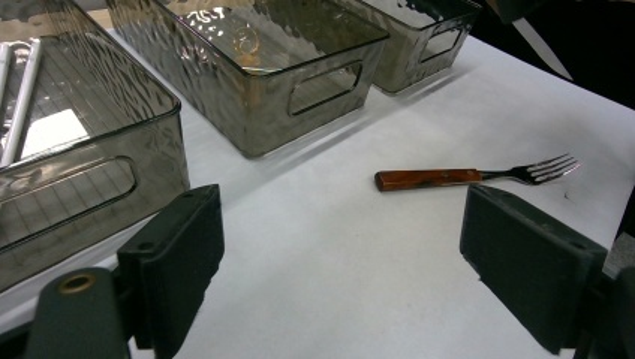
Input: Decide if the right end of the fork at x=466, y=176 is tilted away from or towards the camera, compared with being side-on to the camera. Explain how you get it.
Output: Ends: right x=580, y=170; left x=375, y=181
Axis, left to right (right, down, forward): (0.95, -0.05, 0.32)
Result: Away from the camera.
